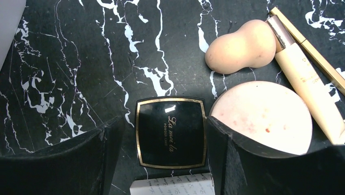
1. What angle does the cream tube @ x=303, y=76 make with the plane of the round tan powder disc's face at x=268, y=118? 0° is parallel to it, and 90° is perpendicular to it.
0°
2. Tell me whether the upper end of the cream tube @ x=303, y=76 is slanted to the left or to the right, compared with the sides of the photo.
To the left
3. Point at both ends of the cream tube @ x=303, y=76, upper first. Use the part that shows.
x=269, y=17 and x=342, y=144
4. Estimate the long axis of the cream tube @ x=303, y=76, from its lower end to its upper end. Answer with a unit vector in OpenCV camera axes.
[-0.50, -0.86, 0.00]
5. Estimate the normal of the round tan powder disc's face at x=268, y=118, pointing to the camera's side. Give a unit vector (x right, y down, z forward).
[-0.12, 0.07, -0.99]
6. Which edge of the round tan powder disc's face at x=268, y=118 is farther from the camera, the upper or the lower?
The lower edge
